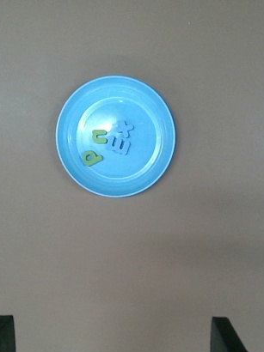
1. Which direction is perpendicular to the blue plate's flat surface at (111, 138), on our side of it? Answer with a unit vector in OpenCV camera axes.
x=0.01, y=0.09, z=-1.00
